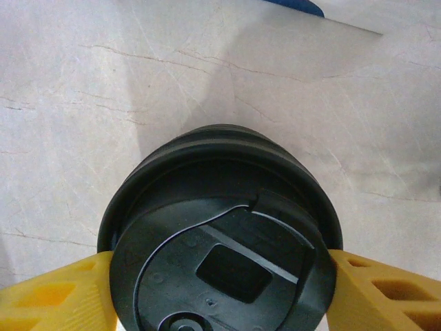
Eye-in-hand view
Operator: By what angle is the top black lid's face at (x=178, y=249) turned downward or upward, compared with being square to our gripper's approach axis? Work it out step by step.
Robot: Normal (right, down, forward): x=-0.01, y=0.27, z=-0.96
Fingers: x=-0.01, y=-0.44, z=0.90
Result: 10 degrees up
